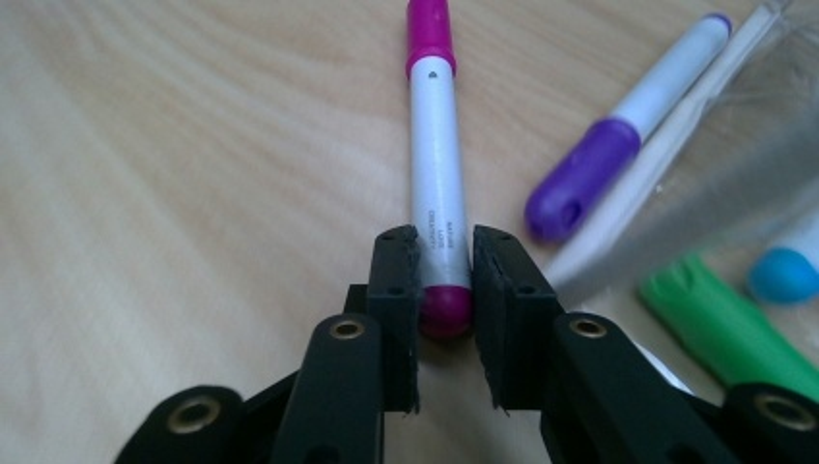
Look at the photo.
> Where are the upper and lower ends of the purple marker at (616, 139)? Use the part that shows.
(727, 17) and (531, 233)
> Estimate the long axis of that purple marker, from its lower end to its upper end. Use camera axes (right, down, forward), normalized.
x=0.68, y=-0.61, z=0.40
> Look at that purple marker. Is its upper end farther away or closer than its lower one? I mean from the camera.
Farther away.
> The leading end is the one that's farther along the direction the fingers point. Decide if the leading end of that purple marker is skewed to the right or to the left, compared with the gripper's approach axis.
Right.
